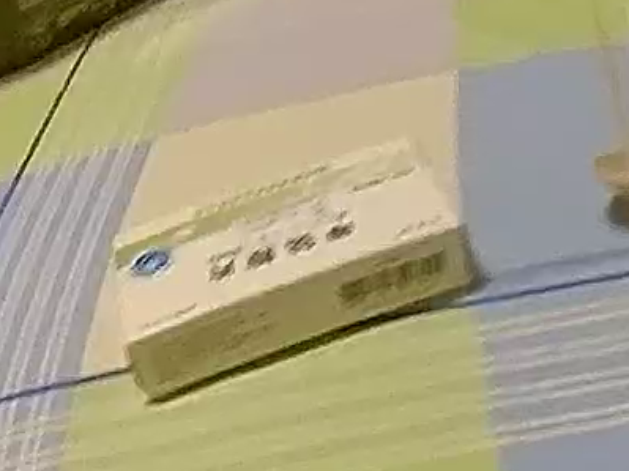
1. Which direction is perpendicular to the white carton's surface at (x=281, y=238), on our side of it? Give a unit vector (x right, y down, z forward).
[-0.23, -0.81, -0.55]
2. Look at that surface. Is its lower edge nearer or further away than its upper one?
nearer
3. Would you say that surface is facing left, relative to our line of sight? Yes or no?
yes
